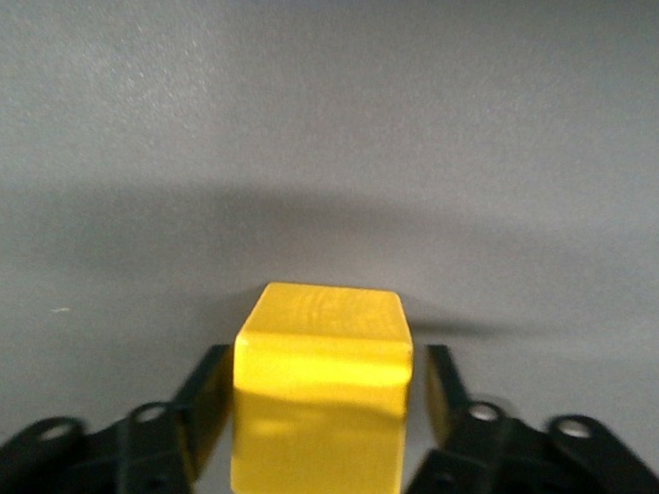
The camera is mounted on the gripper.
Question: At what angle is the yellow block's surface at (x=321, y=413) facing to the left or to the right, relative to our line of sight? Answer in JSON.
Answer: {"direction": "left", "degrees": 2}

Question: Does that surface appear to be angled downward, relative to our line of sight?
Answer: Yes.

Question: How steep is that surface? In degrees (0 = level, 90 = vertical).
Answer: 1°.

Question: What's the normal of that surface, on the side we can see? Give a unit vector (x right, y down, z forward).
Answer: x=-0.02, y=0.20, z=-0.98

